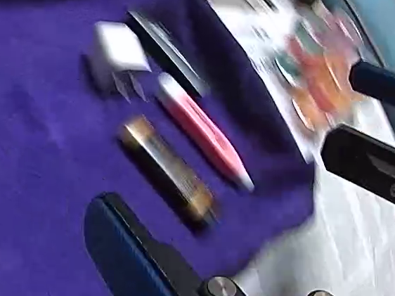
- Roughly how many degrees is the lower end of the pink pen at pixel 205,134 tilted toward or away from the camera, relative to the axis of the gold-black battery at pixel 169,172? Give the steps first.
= Ends: lower 251,190; upper 155,80
Axis, upper to lower (right, down, forward): (0.68, 0.72, 0.11)
Other ends: lower 210,224; upper 126,122
Other axis, upper to lower: (0.67, 0.73, 0.13)
Result: 1° toward.
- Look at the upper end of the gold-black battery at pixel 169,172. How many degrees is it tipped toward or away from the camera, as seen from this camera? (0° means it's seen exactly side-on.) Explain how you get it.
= Ends: upper 126,122; lower 210,224
Axis, lower to upper (right, down, forward): (-0.67, -0.73, -0.13)
Result: 7° toward.
